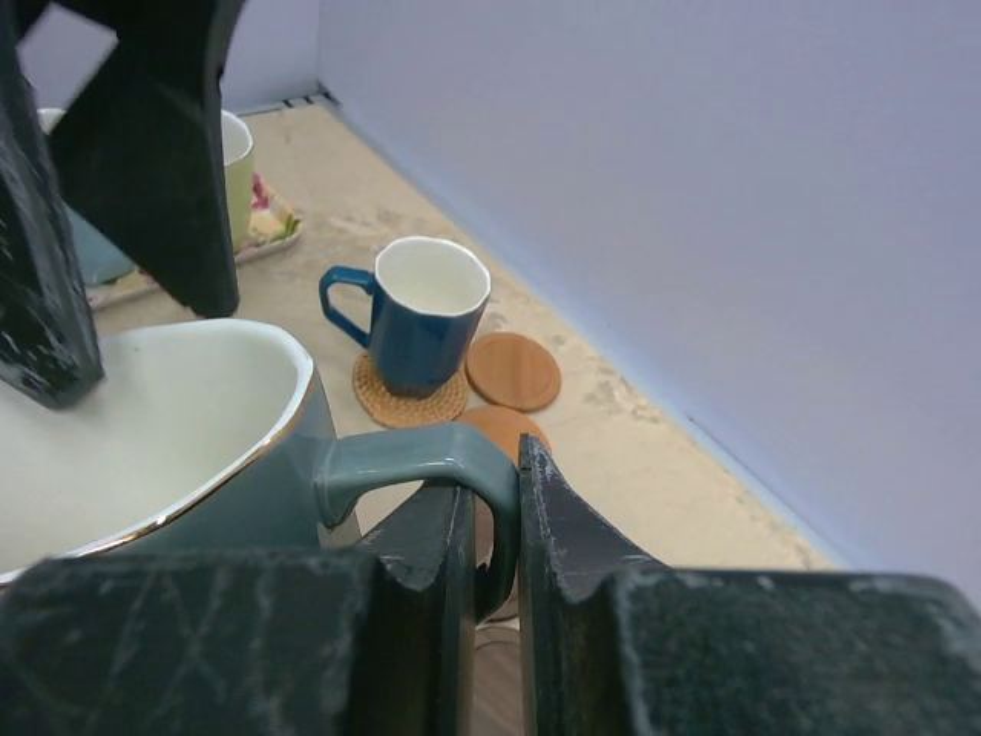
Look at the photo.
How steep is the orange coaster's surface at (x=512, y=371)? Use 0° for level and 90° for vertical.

1 degree

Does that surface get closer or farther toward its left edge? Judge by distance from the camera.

Closer

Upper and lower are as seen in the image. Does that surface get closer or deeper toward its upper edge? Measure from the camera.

Deeper

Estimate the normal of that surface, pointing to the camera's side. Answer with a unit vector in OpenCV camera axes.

x=0.25, y=-0.63, z=-0.73

